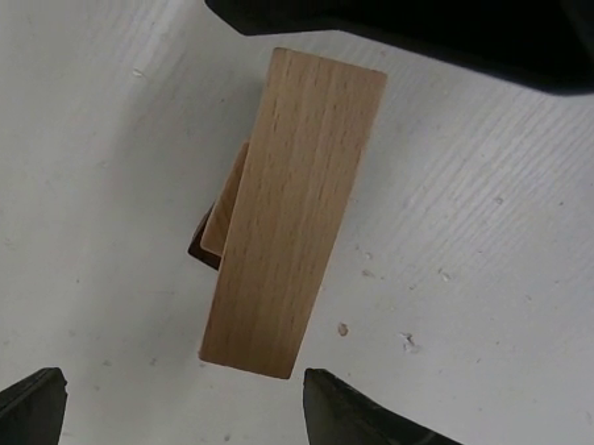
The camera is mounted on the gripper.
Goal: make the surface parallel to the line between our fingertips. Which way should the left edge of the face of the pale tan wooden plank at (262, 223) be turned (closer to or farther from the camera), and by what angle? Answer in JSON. {"turn": "closer", "degrees": 4}
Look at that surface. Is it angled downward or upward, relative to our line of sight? Down.
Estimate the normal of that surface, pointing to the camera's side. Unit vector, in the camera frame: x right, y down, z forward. x=0.11, y=0.21, z=-0.97
